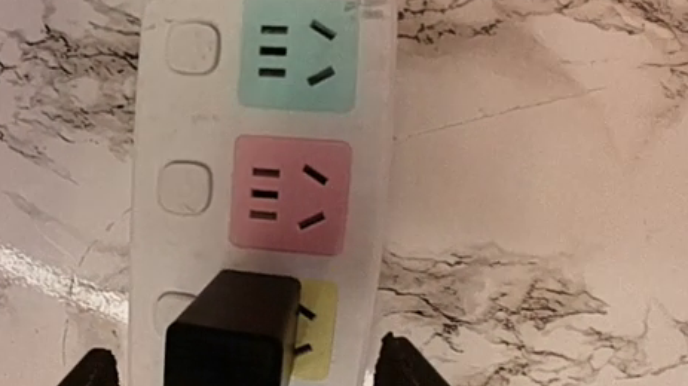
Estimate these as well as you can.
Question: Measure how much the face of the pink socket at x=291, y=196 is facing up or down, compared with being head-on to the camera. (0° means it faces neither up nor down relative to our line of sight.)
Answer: 9° down

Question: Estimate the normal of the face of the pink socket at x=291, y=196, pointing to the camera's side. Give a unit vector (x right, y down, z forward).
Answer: (0.03, 0.15, -0.99)

